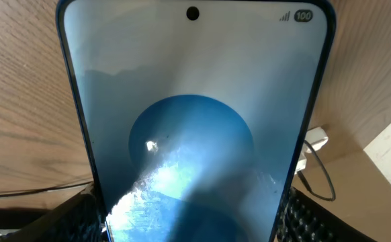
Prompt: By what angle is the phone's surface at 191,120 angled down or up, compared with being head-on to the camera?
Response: Down by 25°.

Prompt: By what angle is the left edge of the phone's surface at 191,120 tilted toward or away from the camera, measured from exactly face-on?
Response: Away by 3°.

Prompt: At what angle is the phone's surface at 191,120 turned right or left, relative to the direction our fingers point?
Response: Left by 2°.

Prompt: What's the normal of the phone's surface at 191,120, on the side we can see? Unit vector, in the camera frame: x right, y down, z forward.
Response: [-0.03, 0.42, -0.91]

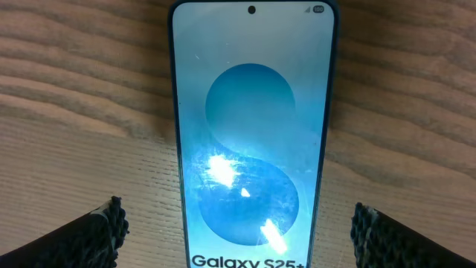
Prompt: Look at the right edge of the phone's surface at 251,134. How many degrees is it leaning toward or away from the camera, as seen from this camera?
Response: 0°.

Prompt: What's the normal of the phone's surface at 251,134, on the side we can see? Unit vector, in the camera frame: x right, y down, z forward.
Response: [-0.06, 0.30, -0.95]

